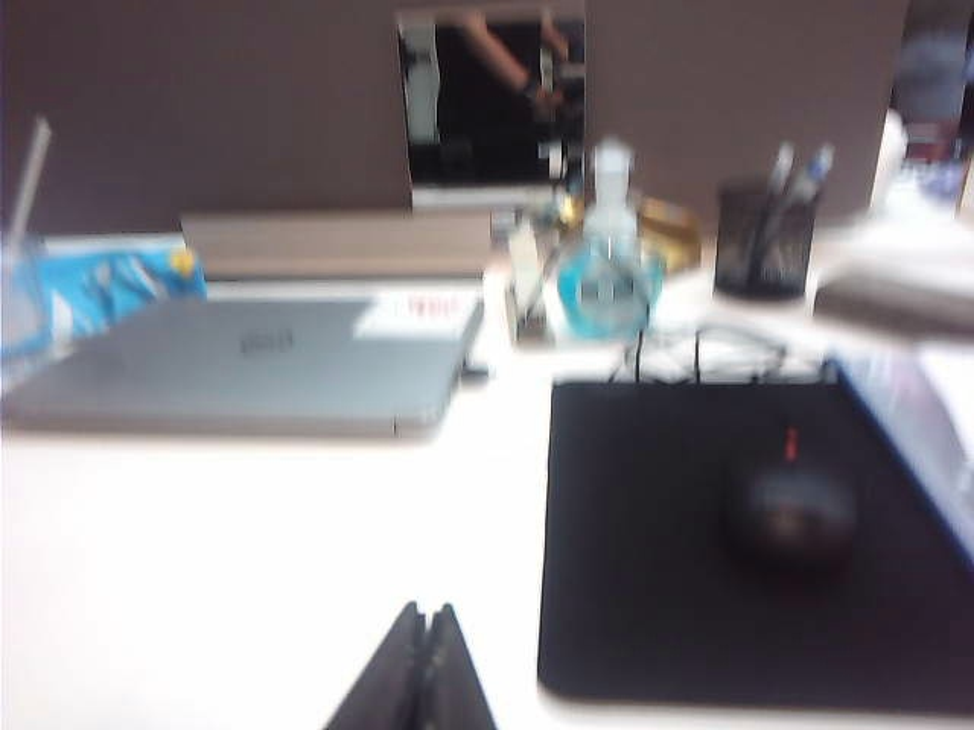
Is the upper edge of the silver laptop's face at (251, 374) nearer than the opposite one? no
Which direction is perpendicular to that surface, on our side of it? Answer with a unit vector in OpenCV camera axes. (-0.06, -0.90, -0.44)
